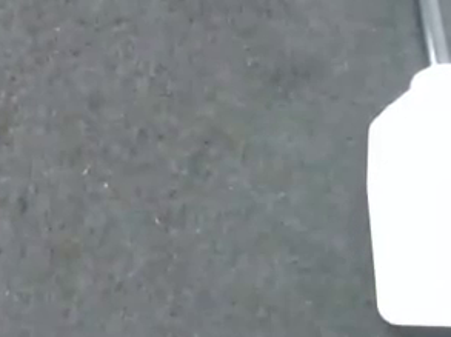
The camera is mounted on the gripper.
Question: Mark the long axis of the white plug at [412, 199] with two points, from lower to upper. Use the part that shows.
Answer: [412, 326] and [410, 68]

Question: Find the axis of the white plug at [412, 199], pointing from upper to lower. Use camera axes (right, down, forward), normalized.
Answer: [0.02, 0.97, -0.25]

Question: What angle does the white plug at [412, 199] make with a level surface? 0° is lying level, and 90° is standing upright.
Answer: 8 deg

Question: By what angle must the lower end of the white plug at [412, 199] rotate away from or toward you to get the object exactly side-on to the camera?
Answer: turn it away from me by 12 deg

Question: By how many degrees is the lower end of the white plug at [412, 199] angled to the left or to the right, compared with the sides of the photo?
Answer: 0 deg

